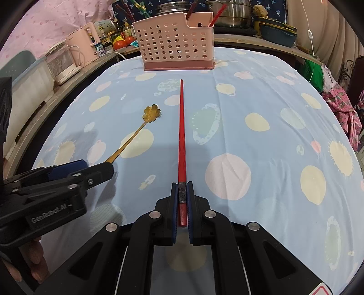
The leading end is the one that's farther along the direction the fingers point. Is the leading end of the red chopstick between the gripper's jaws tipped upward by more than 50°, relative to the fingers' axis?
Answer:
no
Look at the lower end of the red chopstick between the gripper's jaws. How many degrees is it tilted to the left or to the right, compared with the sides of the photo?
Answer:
0°
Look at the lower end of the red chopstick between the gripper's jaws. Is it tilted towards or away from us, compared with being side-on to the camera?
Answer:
towards
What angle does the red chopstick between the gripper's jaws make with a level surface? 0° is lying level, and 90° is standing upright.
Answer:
2°
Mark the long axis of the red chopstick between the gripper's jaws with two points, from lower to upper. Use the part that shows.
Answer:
<182, 227> and <181, 79>
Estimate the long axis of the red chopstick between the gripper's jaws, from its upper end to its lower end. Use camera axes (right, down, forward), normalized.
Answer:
[0.00, 0.78, -0.63]
